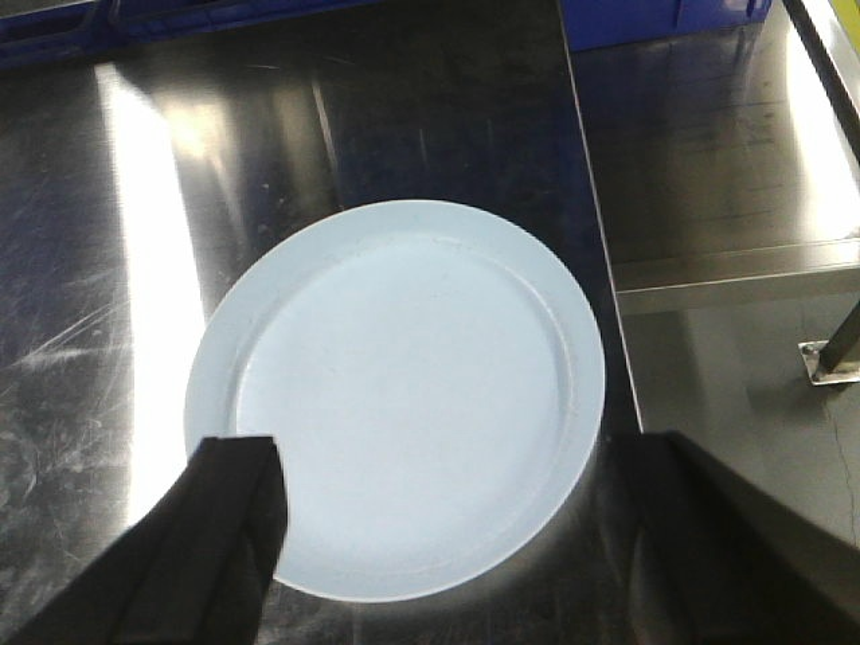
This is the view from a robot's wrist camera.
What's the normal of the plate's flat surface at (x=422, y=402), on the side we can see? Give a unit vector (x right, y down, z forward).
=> (-0.19, -0.48, -0.86)
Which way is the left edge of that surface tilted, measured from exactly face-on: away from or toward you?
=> away from me
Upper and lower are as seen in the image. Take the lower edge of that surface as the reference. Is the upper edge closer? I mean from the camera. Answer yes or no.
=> no
